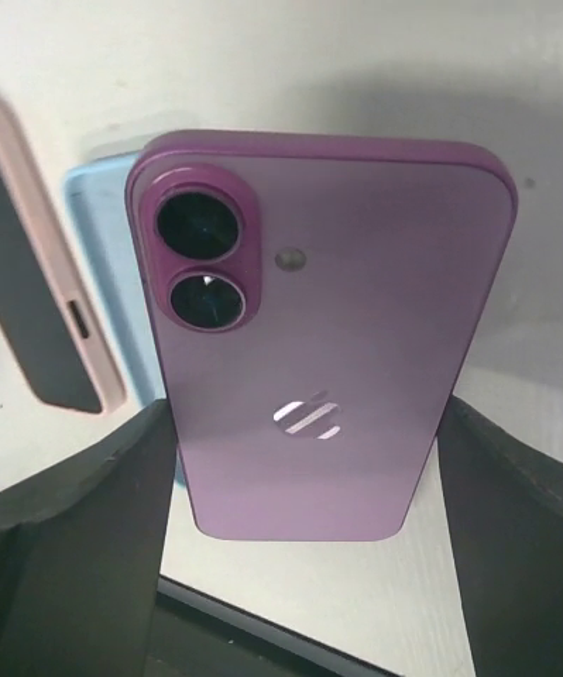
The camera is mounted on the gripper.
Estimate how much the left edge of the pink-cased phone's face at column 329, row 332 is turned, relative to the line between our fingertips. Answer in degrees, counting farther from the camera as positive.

-1

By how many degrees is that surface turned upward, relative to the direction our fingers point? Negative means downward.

6

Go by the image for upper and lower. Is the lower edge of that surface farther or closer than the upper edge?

Farther

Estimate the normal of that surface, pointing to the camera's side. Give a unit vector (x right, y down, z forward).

[-0.03, 0.69, -0.72]

